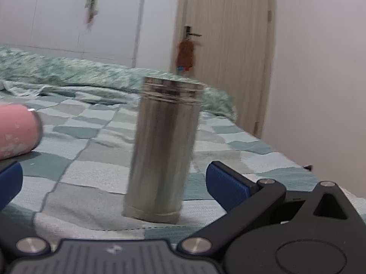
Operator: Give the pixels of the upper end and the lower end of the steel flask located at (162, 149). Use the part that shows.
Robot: (171, 75) and (150, 222)
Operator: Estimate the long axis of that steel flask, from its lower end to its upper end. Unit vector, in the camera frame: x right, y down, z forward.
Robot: x=0.14, y=-0.98, z=-0.16
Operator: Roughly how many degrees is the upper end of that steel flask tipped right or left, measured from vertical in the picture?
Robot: Right by 8°
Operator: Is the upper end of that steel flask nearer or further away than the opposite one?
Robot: Nearer
